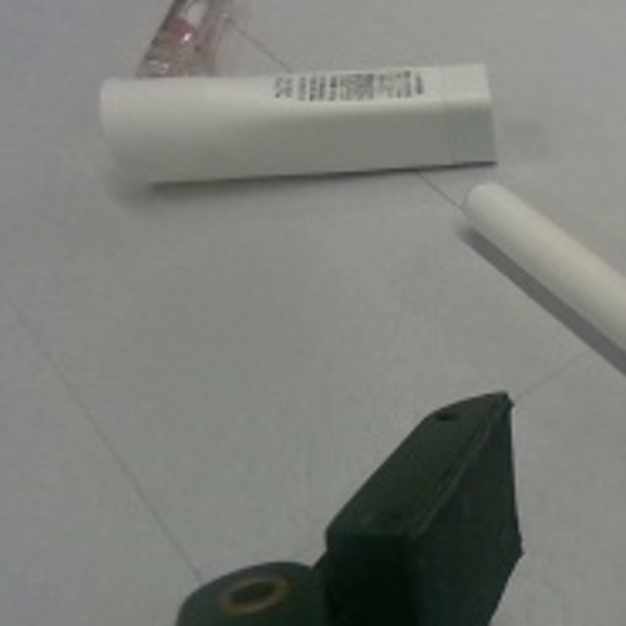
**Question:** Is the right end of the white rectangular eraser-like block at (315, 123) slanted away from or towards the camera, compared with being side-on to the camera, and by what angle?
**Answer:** 10 degrees towards

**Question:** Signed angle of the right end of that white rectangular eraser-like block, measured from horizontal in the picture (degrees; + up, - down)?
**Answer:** 3

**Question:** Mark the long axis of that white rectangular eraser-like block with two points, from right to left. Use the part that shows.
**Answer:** (492, 113) and (104, 135)

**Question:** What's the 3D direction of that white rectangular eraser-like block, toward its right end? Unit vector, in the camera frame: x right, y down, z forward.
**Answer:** x=0.97, y=-0.14, z=-0.21

